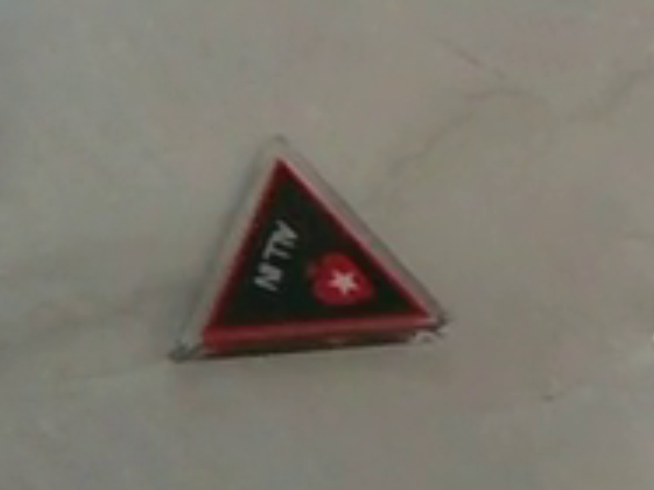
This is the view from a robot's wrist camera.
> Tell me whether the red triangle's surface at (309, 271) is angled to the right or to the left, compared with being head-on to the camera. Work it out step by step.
Normal (right, down, forward): [0.32, -0.53, -0.79]
Result: Right
